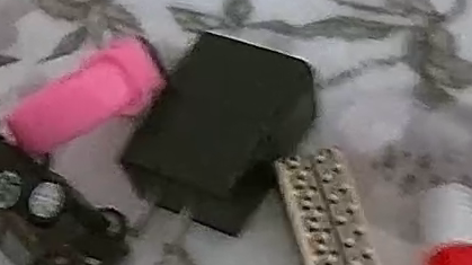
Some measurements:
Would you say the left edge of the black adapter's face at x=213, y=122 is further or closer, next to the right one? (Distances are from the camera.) Further.
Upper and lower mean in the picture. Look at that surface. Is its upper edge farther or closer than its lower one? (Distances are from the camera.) Farther.
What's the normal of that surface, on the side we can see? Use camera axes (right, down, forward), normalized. x=-0.17, y=-0.52, z=-0.84
